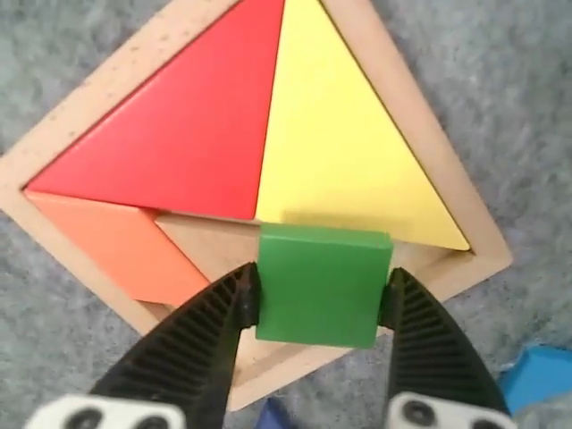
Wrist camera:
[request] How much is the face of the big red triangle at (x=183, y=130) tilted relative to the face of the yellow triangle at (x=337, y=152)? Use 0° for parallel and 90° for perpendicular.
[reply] 1 deg
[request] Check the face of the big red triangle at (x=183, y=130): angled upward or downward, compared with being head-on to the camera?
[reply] Down
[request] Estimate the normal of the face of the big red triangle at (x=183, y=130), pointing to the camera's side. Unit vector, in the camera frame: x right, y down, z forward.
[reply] (0.02, 0.40, -0.92)
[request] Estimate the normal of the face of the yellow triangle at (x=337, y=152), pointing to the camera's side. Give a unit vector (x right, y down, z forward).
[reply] (0.00, 0.41, -0.91)
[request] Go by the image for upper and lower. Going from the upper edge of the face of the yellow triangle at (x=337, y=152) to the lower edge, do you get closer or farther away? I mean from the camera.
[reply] Farther away
